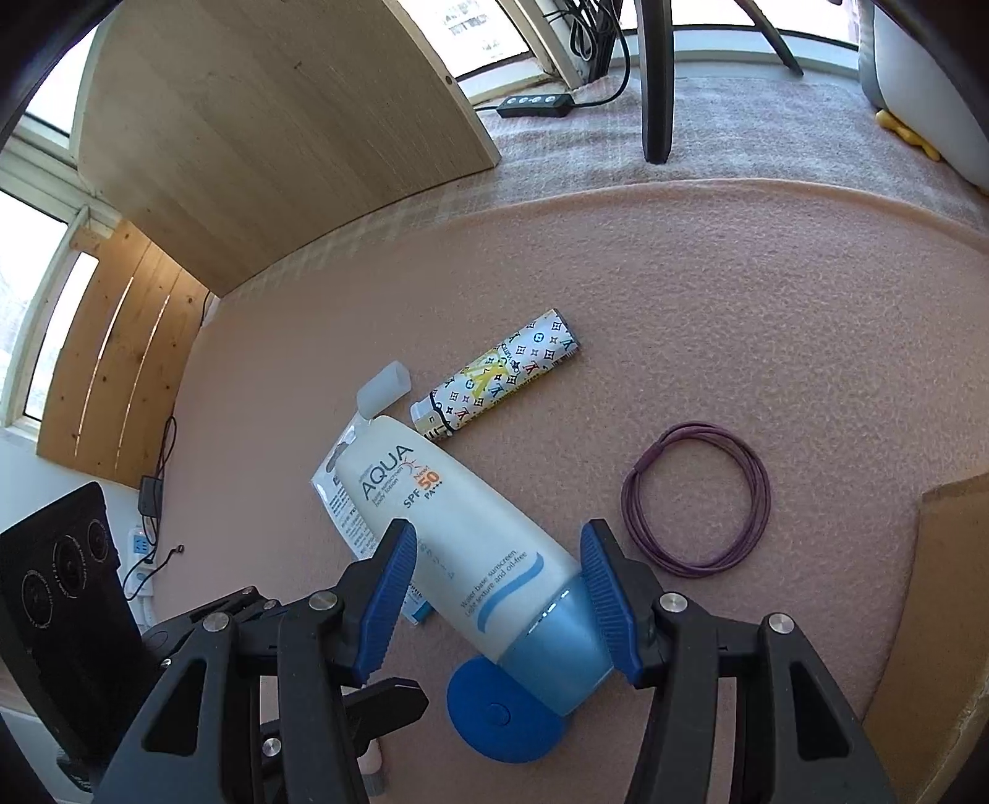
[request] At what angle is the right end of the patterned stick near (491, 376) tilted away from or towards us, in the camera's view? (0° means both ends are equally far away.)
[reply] 15 deg towards us.
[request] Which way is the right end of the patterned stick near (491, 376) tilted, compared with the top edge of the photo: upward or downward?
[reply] Upward.
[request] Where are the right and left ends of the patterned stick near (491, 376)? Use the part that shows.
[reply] (568, 324) and (416, 429)
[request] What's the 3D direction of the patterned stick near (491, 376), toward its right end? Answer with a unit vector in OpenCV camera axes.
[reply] [0.80, -0.53, -0.28]
